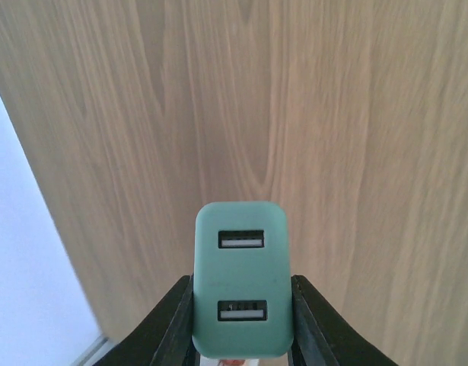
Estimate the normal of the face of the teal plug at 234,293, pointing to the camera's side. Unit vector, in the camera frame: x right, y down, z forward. (-0.04, -0.28, -0.96)
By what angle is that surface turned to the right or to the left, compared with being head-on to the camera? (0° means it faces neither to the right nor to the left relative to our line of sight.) left by 2°
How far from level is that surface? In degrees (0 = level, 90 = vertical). 49°
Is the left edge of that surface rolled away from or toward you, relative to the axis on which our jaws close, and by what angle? 0°
